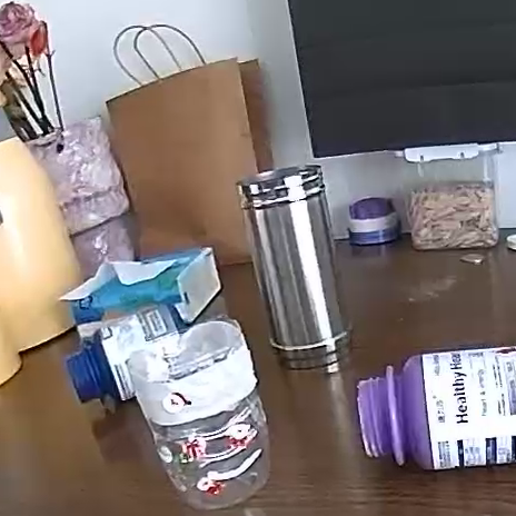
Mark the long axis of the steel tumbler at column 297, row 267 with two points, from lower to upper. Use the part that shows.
column 315, row 367 and column 280, row 168
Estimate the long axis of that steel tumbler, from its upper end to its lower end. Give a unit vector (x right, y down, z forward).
(0.19, 0.96, 0.20)
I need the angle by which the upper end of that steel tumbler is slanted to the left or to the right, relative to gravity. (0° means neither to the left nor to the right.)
Right by 2°
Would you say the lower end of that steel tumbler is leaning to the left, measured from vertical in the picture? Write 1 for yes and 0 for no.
0
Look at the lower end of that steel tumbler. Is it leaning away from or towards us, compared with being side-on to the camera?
Away
